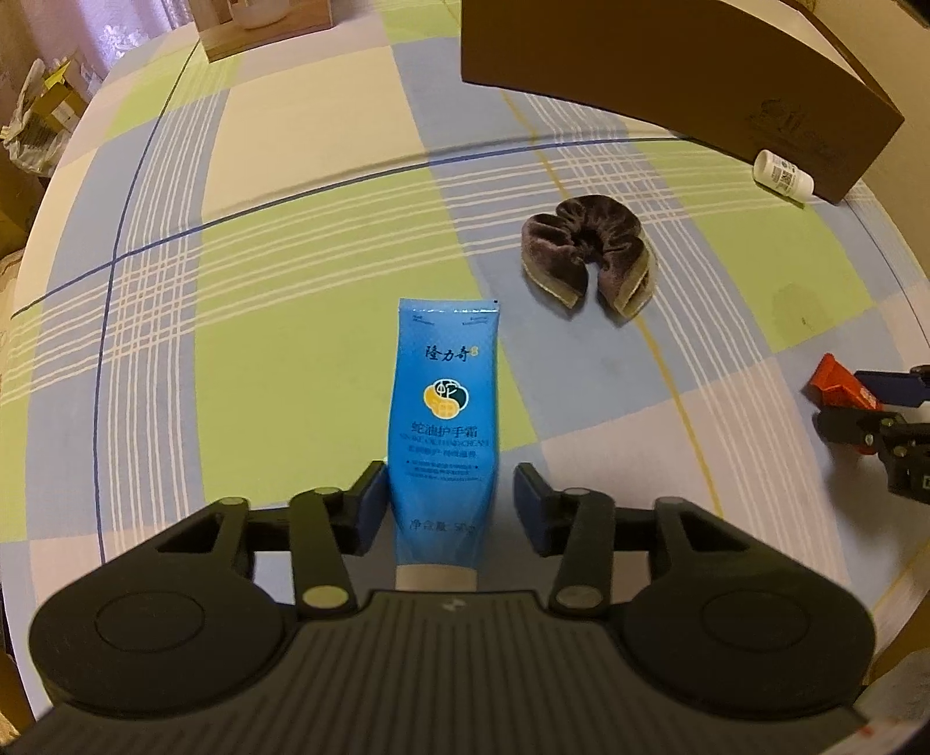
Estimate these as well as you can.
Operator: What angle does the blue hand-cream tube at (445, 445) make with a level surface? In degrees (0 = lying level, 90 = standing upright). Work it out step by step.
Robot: Ends: upper (450, 299); lower (440, 590)
Axis, lower to upper (right, down, forward): [0.02, -0.95, 0.31]
Up: [0.03, -0.34, -0.94]
Result: 2 degrees
